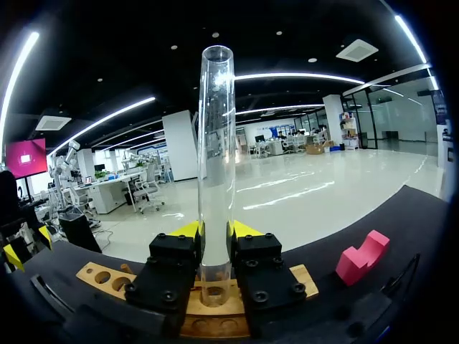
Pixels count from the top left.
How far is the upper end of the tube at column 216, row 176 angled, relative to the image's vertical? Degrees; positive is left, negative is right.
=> 0
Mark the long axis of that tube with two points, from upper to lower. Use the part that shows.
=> column 218, row 46 and column 216, row 306
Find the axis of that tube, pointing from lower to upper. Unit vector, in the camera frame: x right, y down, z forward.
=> (0.01, -1.00, -0.04)
